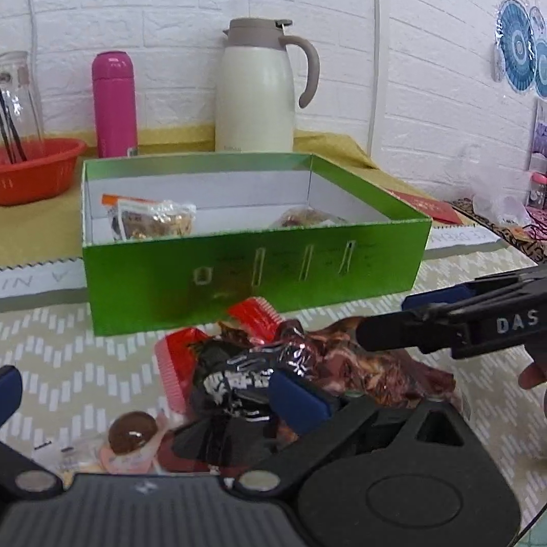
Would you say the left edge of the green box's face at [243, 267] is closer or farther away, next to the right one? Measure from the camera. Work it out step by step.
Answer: Normal (right, down, forward): [0.41, 0.51, -0.75]
Result: closer
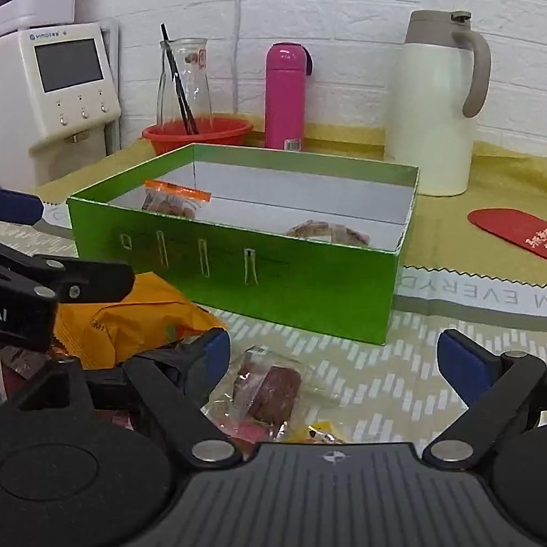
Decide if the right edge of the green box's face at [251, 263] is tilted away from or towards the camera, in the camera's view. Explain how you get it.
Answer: Normal (right, down, forward): [-0.39, 0.49, -0.78]
Result: towards
